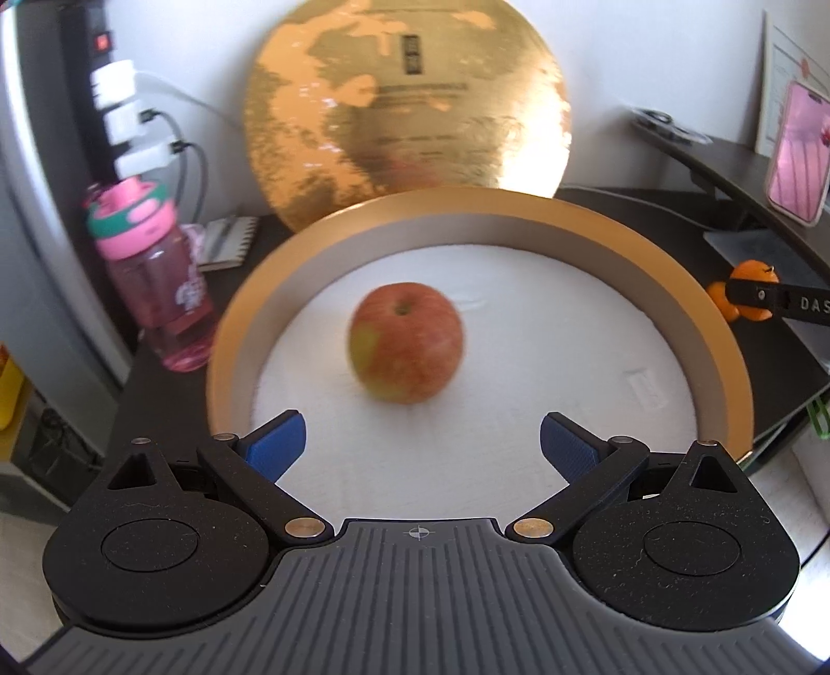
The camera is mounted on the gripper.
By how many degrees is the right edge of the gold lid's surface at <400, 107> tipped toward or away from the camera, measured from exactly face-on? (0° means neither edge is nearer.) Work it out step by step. Normal (right, down, forward): x=0.16, y=0.40, z=-0.90
Result: 7° away
